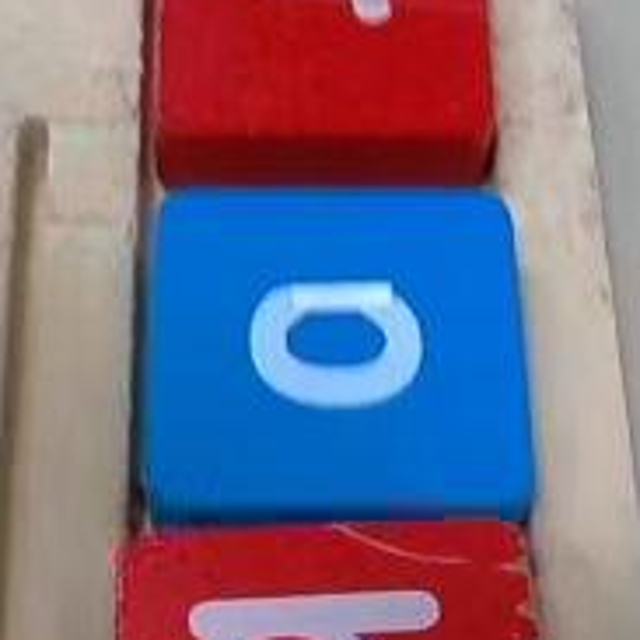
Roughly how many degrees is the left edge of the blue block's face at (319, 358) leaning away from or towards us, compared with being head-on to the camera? towards by 5°
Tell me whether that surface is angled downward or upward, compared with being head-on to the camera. up
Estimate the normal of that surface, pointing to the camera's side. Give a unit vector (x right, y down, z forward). x=0.08, y=-0.52, z=-0.85
